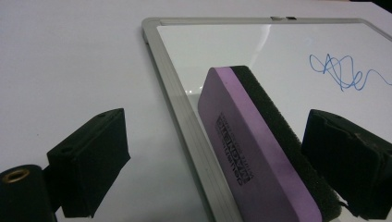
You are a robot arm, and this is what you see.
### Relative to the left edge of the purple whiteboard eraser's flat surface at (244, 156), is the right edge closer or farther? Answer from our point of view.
Closer

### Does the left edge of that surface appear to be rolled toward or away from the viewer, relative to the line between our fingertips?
Away

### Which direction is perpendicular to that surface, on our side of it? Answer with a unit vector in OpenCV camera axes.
(-0.91, 0.09, -0.41)

